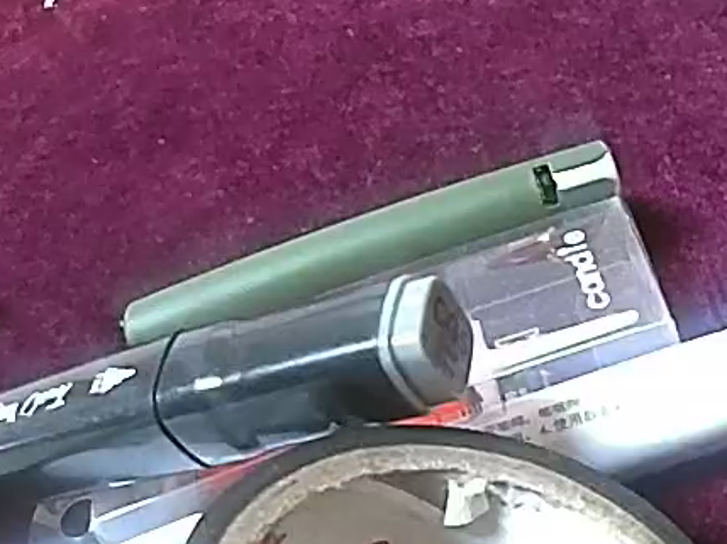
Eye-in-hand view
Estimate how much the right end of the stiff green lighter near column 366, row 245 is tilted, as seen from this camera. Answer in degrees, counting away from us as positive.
-8

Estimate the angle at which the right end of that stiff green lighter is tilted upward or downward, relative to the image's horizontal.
18 degrees upward

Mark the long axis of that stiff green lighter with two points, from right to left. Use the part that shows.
column 615, row 170 and column 123, row 334

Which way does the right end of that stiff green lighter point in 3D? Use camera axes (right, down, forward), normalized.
(0.94, -0.29, -0.15)

